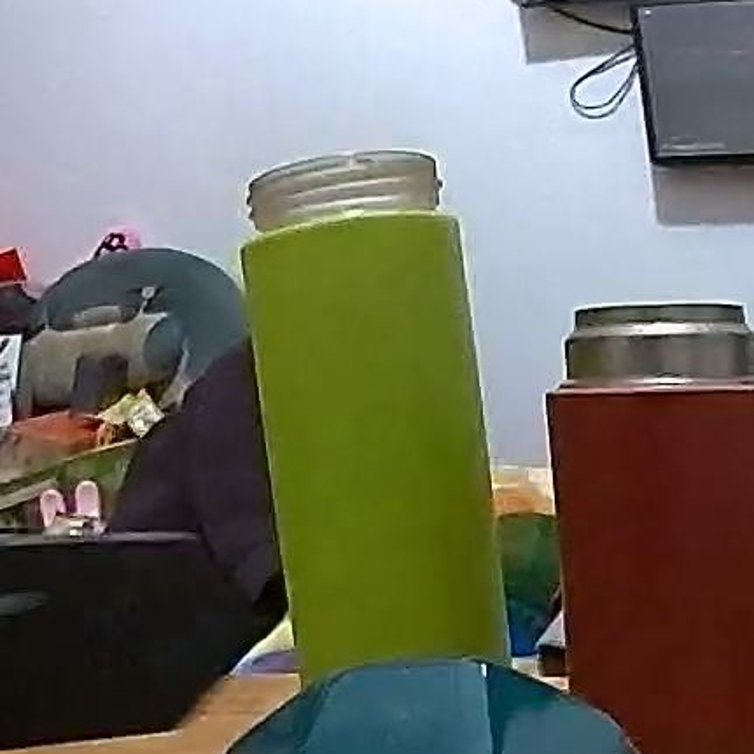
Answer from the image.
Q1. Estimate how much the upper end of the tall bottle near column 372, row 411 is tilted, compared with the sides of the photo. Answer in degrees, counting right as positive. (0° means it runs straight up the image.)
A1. -6

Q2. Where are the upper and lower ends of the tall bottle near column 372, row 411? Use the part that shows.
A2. column 347, row 154 and column 398, row 672

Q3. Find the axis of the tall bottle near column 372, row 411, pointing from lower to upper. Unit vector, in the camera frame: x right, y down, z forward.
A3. x=-0.10, y=-1.00, z=0.01

